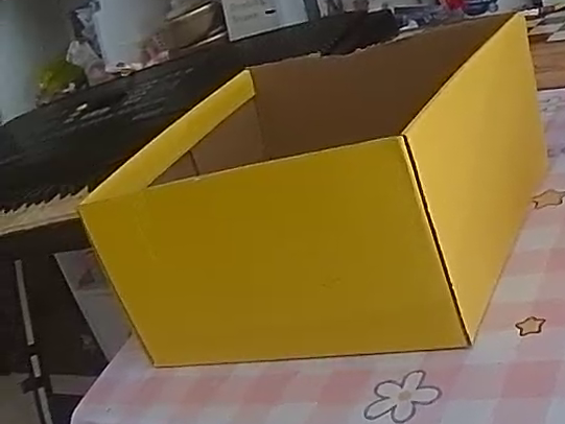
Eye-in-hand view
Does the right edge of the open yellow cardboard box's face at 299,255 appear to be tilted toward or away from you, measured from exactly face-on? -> Toward.
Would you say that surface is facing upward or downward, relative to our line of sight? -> Down.
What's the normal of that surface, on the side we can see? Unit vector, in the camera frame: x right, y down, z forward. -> x=-0.45, y=0.50, z=-0.73
